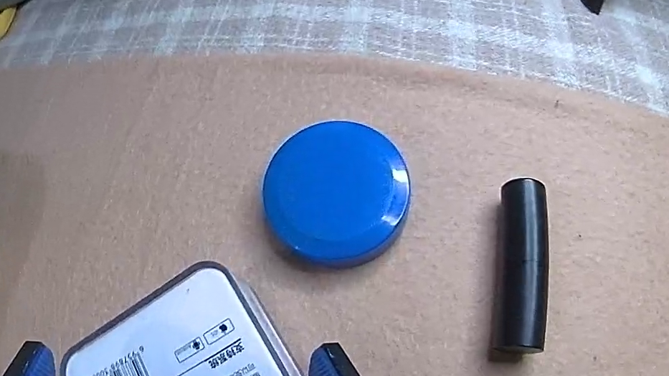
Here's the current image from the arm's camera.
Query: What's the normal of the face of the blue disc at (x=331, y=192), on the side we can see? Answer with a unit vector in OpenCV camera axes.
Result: [-0.11, -0.42, -0.90]
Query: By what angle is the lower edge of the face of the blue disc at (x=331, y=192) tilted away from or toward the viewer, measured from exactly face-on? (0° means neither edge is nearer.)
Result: Toward by 24°.
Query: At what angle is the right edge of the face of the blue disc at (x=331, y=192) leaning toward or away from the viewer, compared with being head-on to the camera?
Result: Toward by 7°.
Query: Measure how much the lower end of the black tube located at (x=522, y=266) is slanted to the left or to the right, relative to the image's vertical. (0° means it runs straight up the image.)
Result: Left by 2°.
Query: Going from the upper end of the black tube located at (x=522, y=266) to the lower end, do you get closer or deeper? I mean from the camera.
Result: Closer.
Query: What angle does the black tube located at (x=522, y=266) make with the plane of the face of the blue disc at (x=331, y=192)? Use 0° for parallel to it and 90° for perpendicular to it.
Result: 0°.
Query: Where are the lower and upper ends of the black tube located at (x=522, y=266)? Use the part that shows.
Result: (x=515, y=354) and (x=521, y=178)
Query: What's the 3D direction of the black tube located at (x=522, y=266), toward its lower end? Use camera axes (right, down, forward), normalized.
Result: [-0.13, 0.90, -0.41]
